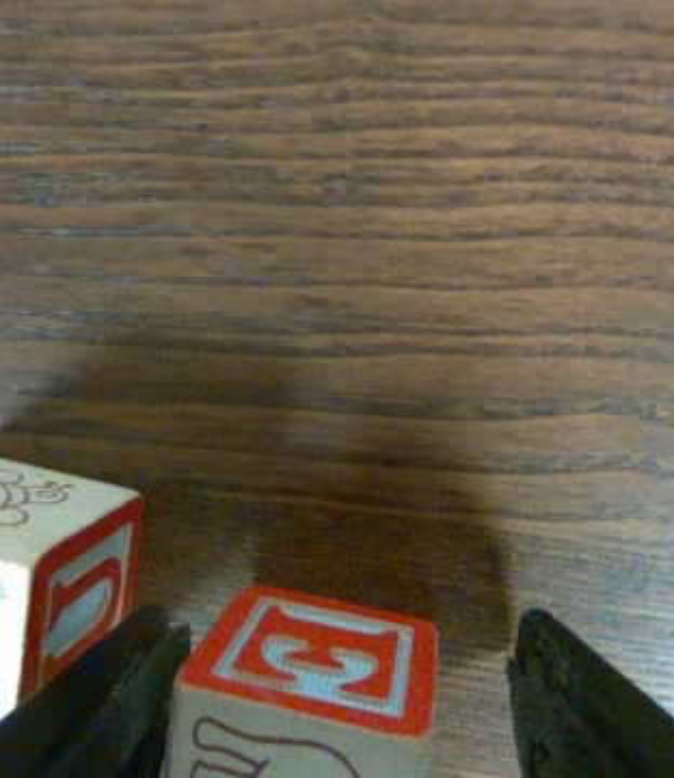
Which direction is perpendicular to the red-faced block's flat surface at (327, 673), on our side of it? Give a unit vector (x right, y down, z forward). [0.16, -0.98, -0.10]
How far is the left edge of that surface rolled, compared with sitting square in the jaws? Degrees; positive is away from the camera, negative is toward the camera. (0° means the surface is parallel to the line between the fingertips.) -9
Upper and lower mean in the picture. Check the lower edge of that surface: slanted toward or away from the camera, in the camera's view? toward the camera
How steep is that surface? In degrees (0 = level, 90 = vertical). 88°
